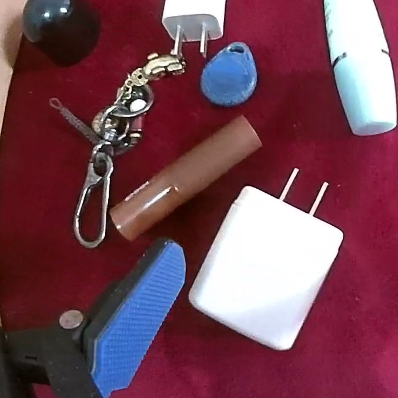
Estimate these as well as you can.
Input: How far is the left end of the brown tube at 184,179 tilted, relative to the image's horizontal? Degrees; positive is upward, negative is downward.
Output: -36
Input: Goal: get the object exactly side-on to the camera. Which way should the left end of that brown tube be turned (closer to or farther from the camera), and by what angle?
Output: turn it 6 degrees closer to the camera
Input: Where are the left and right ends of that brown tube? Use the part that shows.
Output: 116,230 and 254,130
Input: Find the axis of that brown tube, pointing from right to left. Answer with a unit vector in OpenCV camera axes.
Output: [-0.81, 0.58, 0.10]
